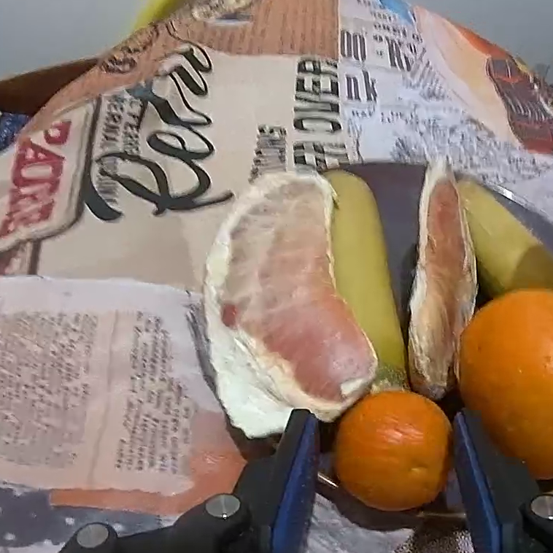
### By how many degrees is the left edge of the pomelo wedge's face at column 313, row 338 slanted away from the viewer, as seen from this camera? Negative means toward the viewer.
10

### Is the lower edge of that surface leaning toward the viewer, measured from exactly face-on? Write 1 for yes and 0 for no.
1

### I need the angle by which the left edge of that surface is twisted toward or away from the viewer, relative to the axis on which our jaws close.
away by 2 degrees

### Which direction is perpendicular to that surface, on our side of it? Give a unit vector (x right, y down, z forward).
x=-0.22, y=-0.59, z=-0.78

